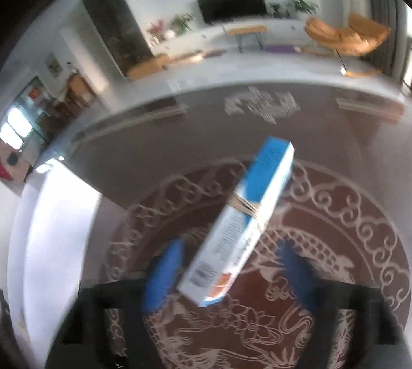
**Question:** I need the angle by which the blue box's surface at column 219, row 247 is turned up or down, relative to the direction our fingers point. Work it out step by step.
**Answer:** Normal (right, down, forward): [-0.38, -0.43, -0.82]
Fingers: [0.12, -0.19, 0.97]
Result: up by 38°

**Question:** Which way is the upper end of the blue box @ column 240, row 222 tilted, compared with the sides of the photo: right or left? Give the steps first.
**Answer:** Ends: upper column 283, row 138; lower column 192, row 303
Result: right

